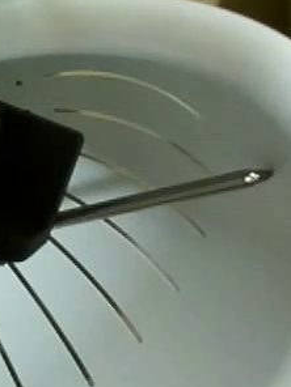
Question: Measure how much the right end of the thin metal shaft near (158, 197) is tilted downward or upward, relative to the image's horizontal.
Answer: Upward by 13 degrees

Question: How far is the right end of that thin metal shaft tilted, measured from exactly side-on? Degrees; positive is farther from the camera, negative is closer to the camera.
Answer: -18

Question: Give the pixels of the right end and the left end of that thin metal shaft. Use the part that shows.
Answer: (271, 171) and (51, 221)

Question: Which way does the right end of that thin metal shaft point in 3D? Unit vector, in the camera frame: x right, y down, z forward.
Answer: [0.92, -0.23, -0.32]

